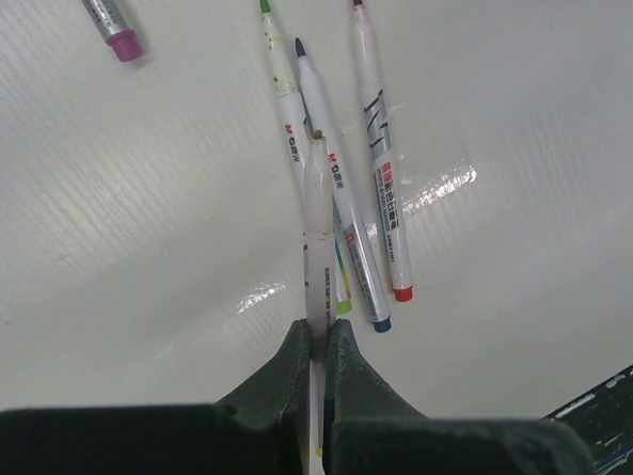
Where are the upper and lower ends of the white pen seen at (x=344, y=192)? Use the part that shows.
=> (x=299, y=38) and (x=384, y=332)
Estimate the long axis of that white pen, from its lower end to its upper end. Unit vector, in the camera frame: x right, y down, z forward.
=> [-0.29, -0.91, -0.31]
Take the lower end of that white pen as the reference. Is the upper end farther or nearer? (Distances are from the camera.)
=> nearer
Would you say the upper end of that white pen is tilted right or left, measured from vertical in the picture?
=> left
